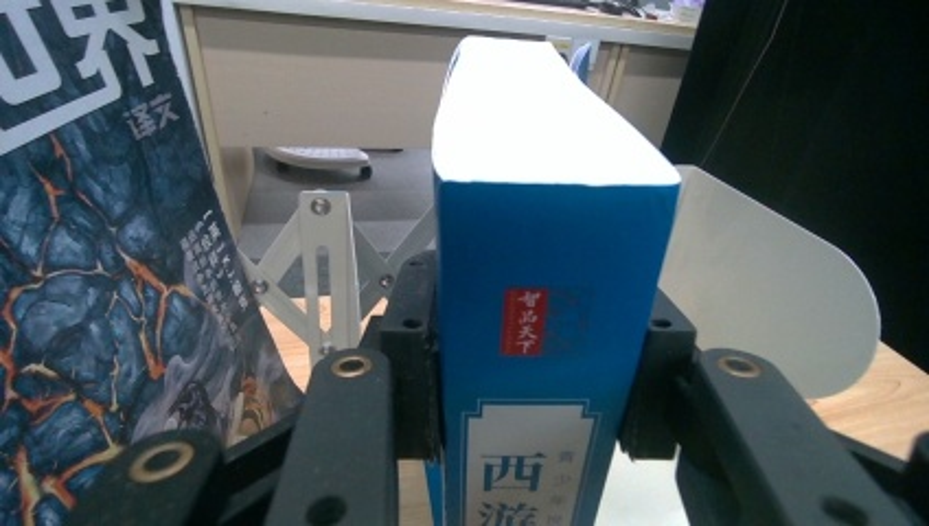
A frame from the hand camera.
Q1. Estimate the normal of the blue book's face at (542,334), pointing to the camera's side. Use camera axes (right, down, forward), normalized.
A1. [0.05, 0.50, -0.86]

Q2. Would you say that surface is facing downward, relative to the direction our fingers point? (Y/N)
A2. Y

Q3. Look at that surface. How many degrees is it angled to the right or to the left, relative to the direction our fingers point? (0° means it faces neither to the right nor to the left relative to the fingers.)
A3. 3 degrees to the right

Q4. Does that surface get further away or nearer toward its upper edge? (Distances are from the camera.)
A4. nearer

